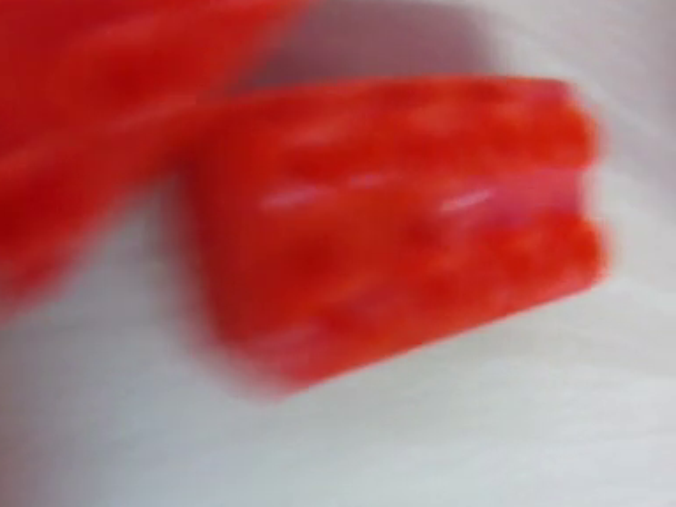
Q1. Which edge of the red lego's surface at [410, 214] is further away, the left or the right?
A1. The right edge.

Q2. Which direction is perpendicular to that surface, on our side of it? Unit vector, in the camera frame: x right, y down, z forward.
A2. (0.58, 0.08, -0.81)

